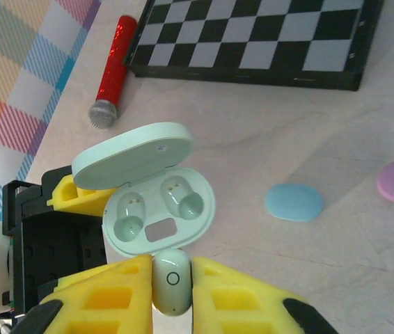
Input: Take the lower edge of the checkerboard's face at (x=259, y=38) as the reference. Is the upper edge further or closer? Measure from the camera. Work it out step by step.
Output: Normal (right, down, forward): x=-0.40, y=-0.27, z=-0.88
Result: Further
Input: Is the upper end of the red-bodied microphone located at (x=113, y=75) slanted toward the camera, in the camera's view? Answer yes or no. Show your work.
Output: Ends: upper (x=127, y=15); lower (x=101, y=128)
Axis, lower to upper (right, down, forward): x=0.13, y=-0.96, z=0.25
Result: No
